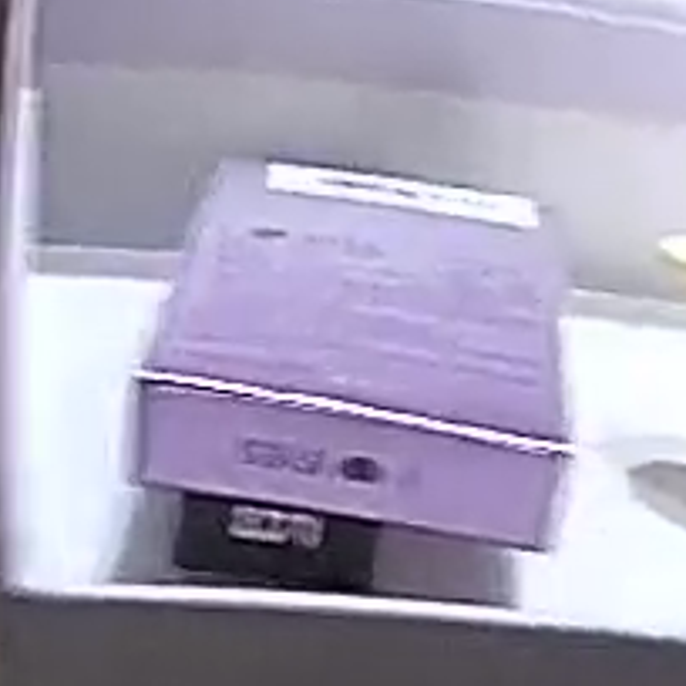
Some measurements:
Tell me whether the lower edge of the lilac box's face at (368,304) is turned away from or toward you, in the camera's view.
toward me
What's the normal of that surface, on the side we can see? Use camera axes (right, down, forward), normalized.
x=0.15, y=-0.91, z=-0.39
